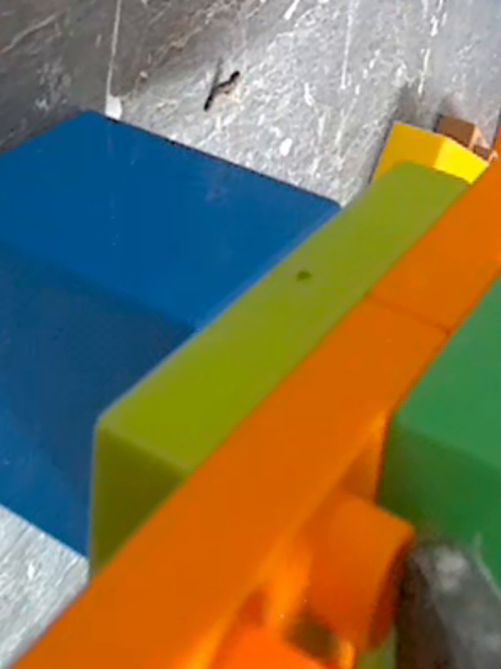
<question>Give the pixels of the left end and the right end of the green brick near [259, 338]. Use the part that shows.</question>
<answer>[64, 523] and [444, 163]</answer>
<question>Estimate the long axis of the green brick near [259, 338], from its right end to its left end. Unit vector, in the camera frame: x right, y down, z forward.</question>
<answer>(-0.56, 0.47, -0.68)</answer>
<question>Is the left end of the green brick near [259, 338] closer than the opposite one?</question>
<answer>Yes</answer>
